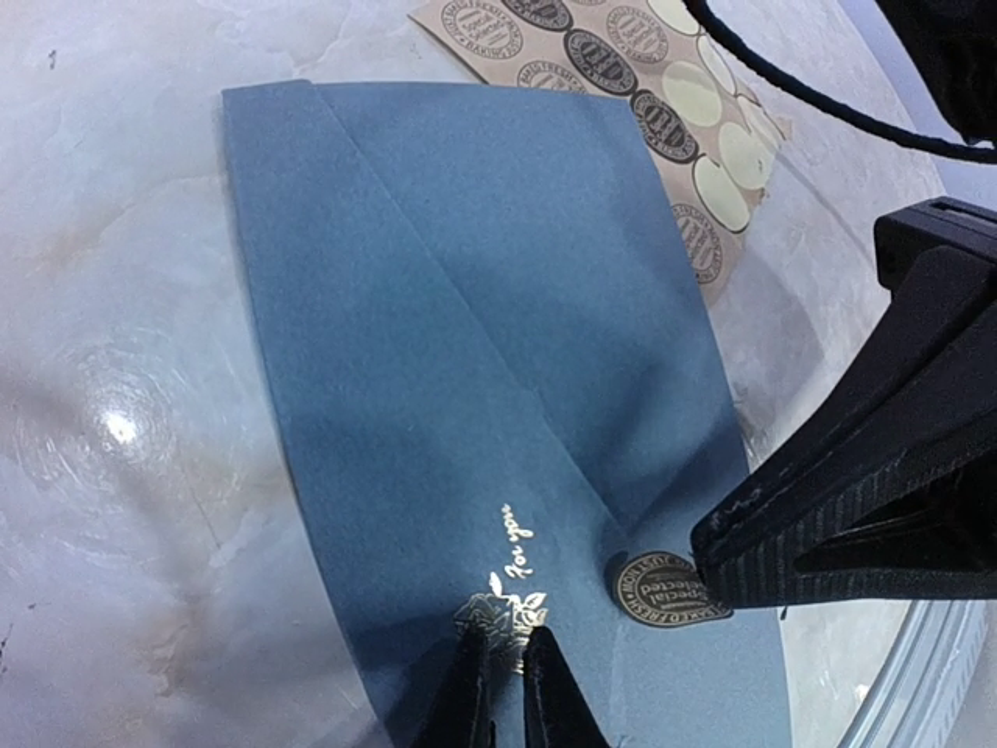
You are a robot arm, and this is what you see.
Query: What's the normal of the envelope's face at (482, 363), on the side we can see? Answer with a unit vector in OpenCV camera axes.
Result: x=0.45, y=-0.19, z=-0.87
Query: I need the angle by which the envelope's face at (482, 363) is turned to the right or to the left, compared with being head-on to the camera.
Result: Right by 26°
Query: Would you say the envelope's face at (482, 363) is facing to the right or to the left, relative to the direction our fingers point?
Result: Right
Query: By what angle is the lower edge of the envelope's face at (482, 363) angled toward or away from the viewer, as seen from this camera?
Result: Toward by 13°
